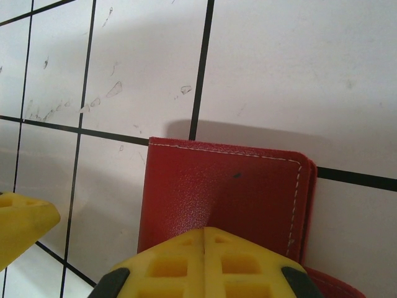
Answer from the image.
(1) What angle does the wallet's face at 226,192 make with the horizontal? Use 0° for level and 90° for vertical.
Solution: 2 deg.
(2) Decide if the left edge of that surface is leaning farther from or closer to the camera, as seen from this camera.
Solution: Farther from the camera.
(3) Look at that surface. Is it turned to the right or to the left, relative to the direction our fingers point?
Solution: To the left.
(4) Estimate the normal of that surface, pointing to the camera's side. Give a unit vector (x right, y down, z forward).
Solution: x=-0.52, y=-0.02, z=-0.85
